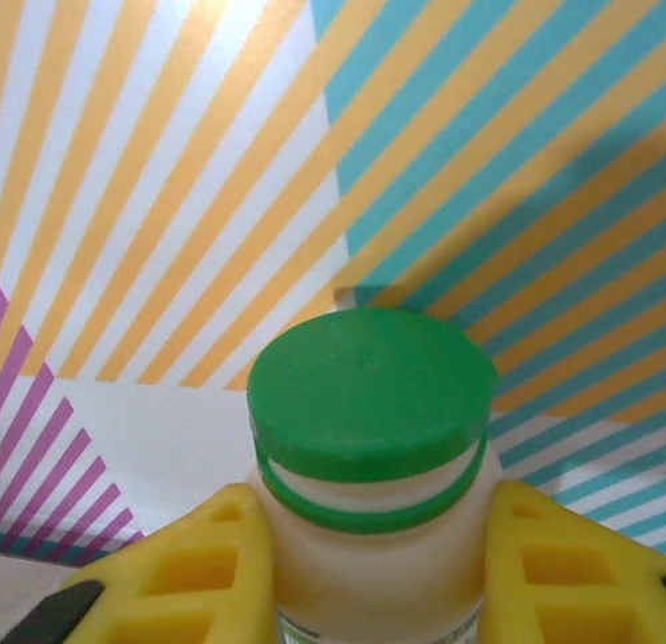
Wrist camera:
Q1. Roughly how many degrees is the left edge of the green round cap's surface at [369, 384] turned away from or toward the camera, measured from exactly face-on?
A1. away by 3 deg

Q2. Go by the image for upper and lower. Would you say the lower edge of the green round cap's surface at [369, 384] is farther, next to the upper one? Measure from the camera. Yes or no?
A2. no

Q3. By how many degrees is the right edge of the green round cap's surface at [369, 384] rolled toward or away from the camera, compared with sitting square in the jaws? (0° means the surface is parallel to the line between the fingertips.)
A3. toward by 2 deg

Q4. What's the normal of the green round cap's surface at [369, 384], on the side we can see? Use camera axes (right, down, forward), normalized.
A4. x=-0.08, y=-0.82, z=-0.56

